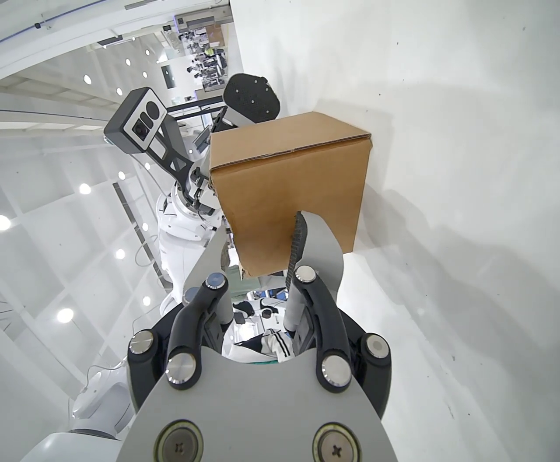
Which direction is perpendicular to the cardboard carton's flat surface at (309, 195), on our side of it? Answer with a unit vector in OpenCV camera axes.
[0.28, 0.59, -0.76]

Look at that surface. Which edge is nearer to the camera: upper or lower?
upper

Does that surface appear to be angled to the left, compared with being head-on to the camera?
no

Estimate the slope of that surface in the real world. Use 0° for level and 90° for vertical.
87 degrees

